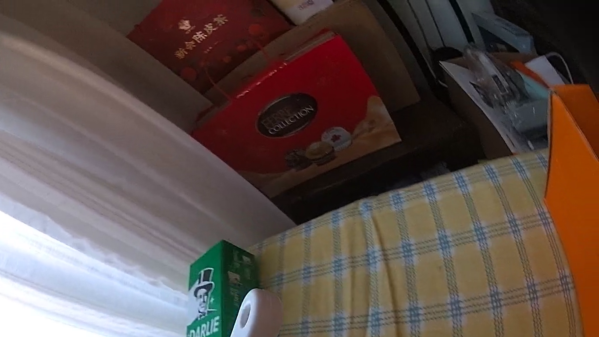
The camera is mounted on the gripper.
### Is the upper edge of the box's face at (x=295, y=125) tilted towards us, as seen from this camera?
yes

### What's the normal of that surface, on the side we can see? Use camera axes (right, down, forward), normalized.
[0.07, 0.63, -0.77]

